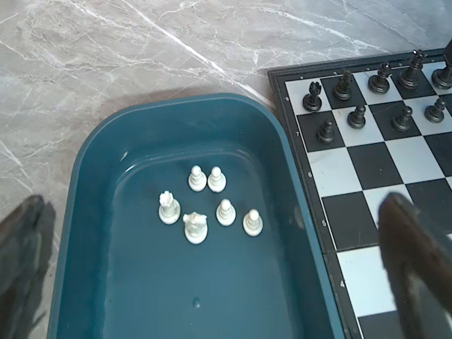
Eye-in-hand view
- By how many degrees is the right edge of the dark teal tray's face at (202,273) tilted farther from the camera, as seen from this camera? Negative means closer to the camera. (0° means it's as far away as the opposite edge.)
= -4
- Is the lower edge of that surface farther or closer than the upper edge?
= closer
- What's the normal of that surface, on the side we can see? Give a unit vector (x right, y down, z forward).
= [-0.02, -0.38, -0.92]
